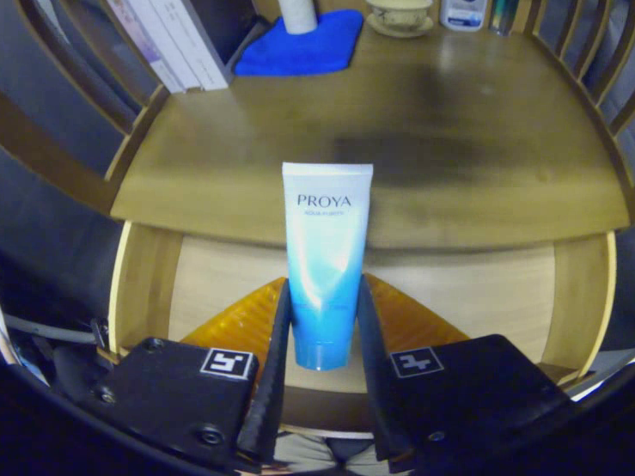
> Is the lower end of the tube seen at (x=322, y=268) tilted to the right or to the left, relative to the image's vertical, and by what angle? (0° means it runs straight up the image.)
0 degrees.
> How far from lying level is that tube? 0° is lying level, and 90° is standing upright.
26 degrees.
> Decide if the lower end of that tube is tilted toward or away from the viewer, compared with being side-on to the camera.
Away from the viewer.
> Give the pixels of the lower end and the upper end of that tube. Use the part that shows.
(x=323, y=370) and (x=322, y=163)
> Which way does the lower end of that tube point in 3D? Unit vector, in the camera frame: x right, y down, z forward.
x=0.00, y=0.98, z=0.22
